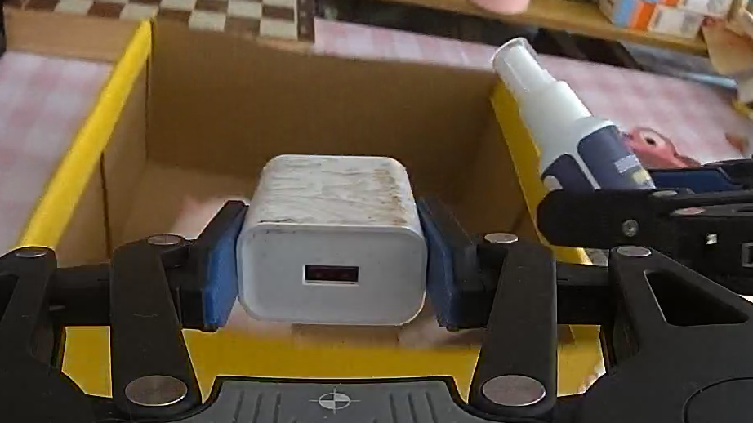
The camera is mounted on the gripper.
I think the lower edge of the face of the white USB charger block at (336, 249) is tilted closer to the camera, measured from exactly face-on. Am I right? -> Nope.
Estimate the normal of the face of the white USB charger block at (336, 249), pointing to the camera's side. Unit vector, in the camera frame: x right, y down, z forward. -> x=0.02, y=0.44, z=-0.90
